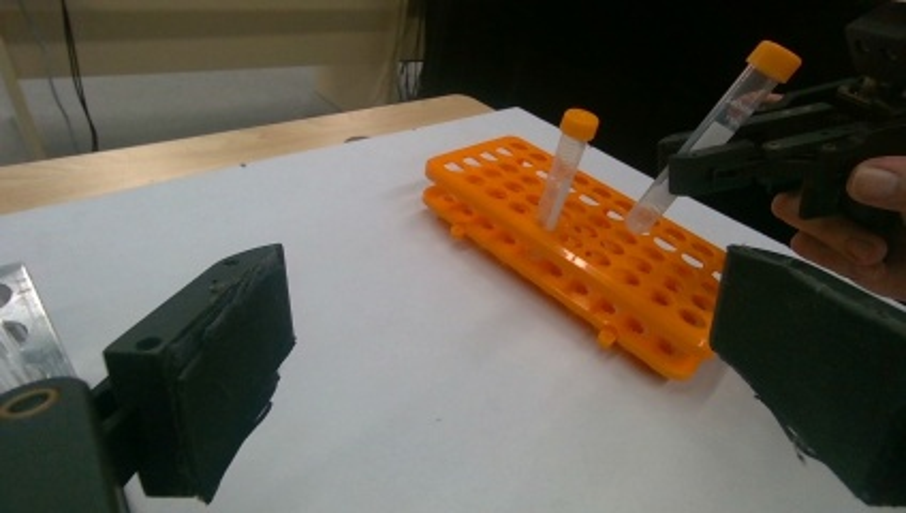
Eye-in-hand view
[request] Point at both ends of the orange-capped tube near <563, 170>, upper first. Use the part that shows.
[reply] <584, 110> and <543, 228>
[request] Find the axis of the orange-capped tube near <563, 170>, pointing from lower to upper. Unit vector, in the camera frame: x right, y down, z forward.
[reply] [0.15, -0.74, -0.66]
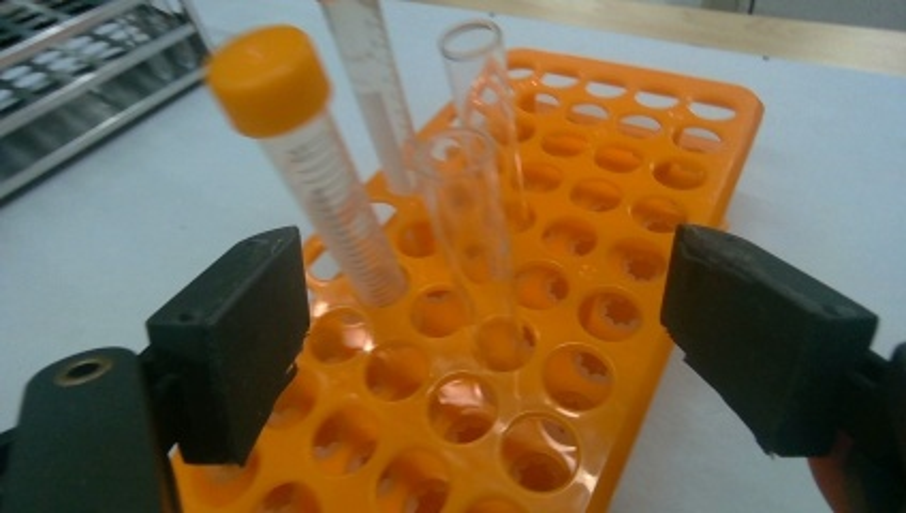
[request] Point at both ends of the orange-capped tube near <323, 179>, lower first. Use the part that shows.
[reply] <390, 303> and <245, 34>
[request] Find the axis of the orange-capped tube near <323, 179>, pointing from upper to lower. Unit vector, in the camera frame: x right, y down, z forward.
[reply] [0.13, 0.53, 0.84]
